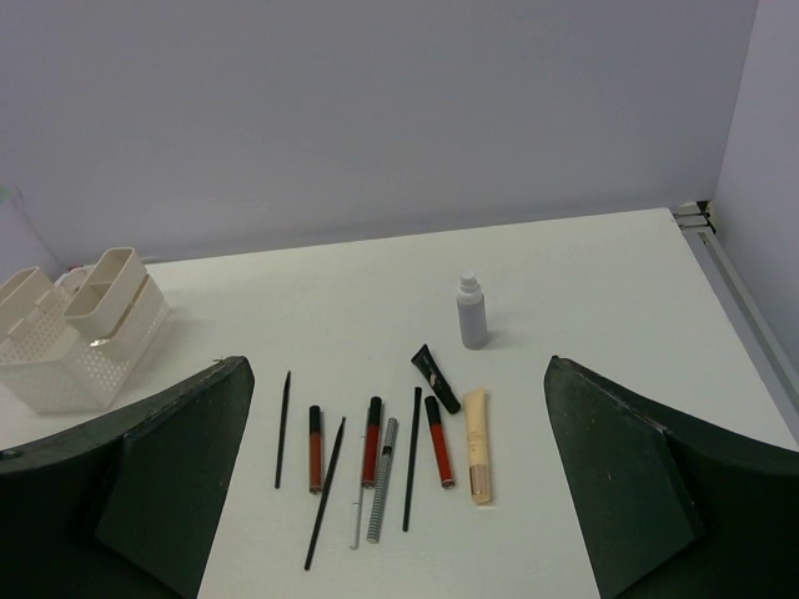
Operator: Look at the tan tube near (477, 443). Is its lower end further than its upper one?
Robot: No
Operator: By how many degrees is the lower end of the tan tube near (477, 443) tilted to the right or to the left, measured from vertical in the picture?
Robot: Right by 4 degrees
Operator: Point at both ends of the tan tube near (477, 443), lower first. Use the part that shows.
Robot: (481, 503) and (474, 387)
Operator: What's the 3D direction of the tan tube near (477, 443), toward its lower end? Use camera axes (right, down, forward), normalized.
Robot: (-0.06, 0.65, -0.75)
